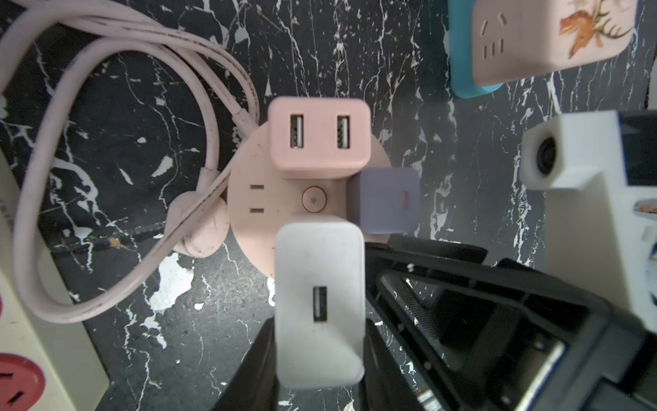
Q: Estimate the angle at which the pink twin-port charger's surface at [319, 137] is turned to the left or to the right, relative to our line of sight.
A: 2° right
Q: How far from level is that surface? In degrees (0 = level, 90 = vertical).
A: 22°
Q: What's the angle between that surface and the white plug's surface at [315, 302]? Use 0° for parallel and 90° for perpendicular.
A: 2°
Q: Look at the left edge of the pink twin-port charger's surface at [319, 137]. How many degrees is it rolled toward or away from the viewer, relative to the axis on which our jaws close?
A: 2° toward
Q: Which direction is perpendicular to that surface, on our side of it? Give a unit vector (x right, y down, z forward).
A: x=0.07, y=0.01, z=-1.00
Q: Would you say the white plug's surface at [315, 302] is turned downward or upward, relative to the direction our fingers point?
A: up
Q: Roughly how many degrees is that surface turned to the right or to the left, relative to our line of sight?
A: 2° right
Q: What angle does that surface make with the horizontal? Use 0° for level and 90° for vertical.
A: 22°
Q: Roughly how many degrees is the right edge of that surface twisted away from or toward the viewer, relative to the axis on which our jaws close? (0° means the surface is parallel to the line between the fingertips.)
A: 3° away
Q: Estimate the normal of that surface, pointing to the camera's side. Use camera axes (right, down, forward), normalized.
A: x=0.09, y=-0.01, z=-1.00
